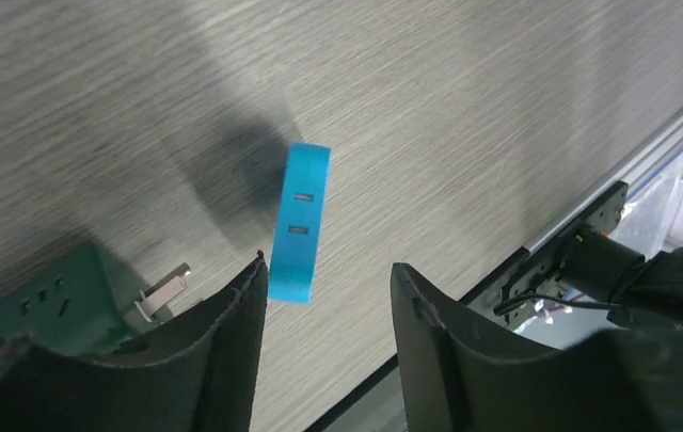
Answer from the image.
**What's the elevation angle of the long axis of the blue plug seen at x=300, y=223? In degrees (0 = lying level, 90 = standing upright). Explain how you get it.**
Ends: lower x=289, y=303; upper x=310, y=143
Axis, upper to lower (right, down, forward): x=-0.11, y=0.98, z=-0.18
Up: x=0.56, y=0.43, z=-0.71
Result: 29 deg.

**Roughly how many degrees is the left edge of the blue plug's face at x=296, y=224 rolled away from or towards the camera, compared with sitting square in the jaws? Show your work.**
Normal (right, down, forward): x=0.16, y=-0.17, z=-0.97
Line between the fingertips: x=1.00, y=0.00, z=0.01
Result: Towards by 9 deg.

